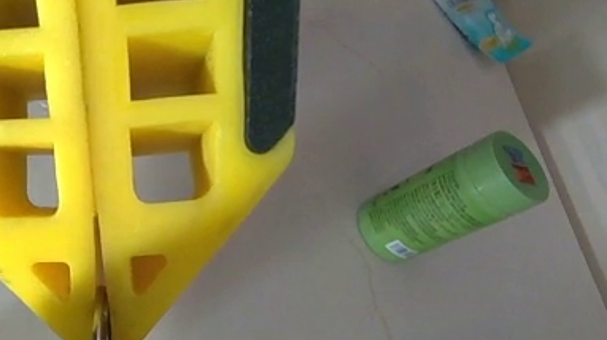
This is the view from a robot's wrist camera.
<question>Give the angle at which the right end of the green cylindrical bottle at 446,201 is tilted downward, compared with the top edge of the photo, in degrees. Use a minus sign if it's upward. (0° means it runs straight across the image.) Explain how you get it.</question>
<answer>Ends: right 536,158; left 364,239
Result: -25</answer>
